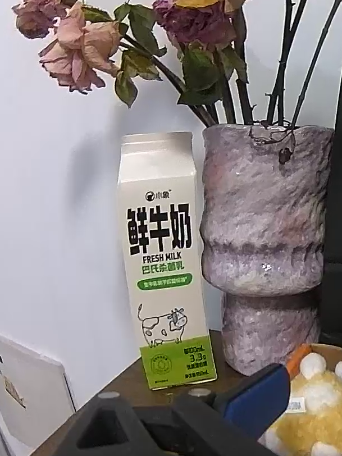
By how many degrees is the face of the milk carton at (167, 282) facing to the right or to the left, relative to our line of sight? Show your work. Normal (right, down, forward): (0.03, 0.18, -0.98)
Result: Right by 2 degrees
